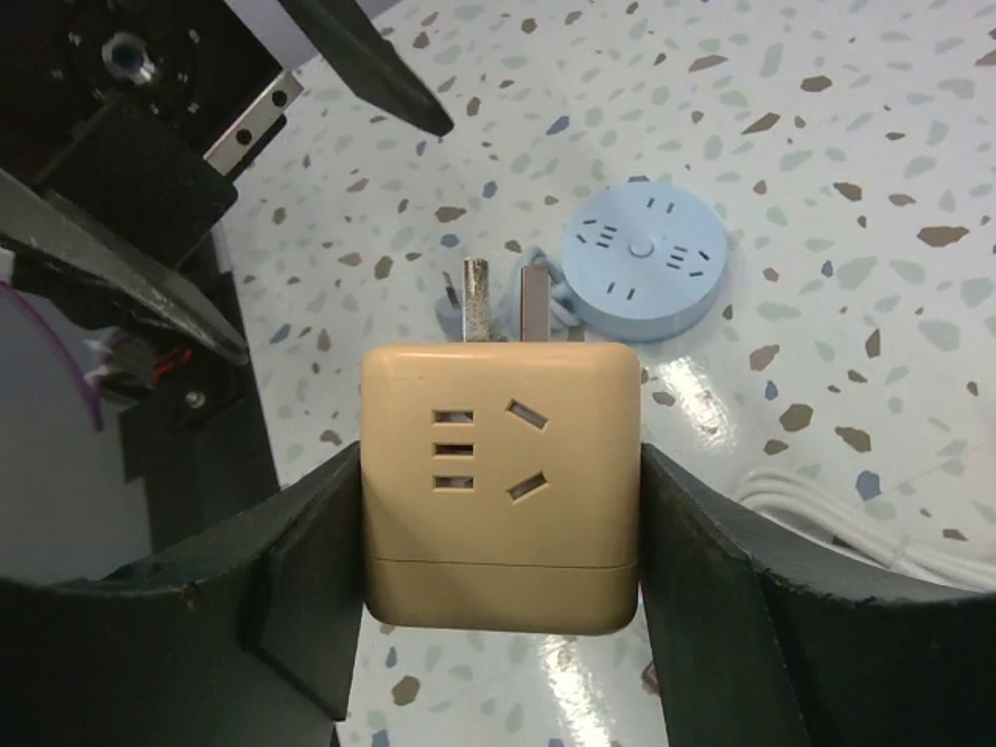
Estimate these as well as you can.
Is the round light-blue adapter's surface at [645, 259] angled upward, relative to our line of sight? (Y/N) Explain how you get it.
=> Normal (right, down, forward): [-0.18, -0.39, -0.90]
Result: Y
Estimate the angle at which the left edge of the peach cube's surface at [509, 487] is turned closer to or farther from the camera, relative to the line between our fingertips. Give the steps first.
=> Normal (right, down, forward): [-0.12, -0.01, -0.99]
Line between the fingertips: [1.00, 0.00, -0.02]
Result: 5° farther
